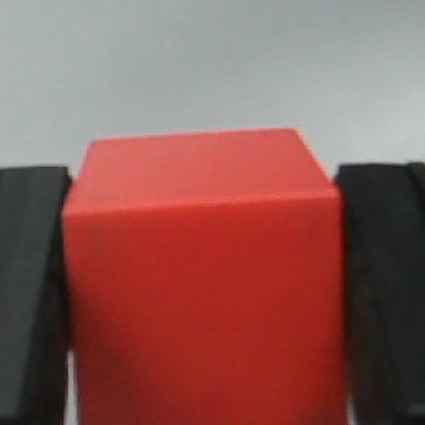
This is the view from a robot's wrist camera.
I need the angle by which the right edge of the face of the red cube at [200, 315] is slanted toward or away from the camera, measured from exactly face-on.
1° toward the camera.

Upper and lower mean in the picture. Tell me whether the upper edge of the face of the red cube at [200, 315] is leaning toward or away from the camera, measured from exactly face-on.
Toward the camera.

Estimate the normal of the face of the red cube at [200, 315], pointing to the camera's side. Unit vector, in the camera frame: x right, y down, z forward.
x=0.00, y=0.46, z=-0.89

